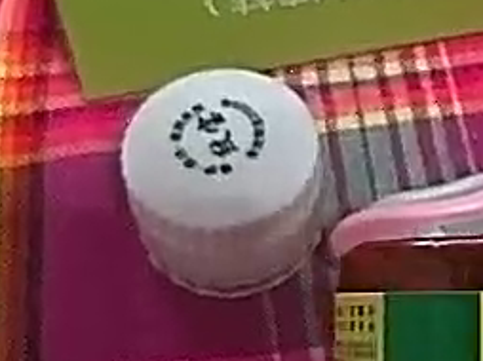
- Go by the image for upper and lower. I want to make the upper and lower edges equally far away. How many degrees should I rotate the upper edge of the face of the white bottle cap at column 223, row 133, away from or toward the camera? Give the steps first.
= Normal (right, down, forward): (-0.08, -0.55, -0.83)
Result: turn it 36 degrees toward the camera
